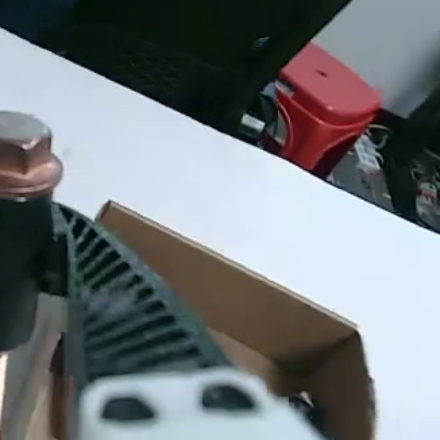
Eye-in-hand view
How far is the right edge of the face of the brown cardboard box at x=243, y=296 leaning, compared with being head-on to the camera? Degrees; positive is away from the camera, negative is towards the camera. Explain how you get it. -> Normal (right, down, forward): [-0.04, 0.62, -0.78]
Result: -2
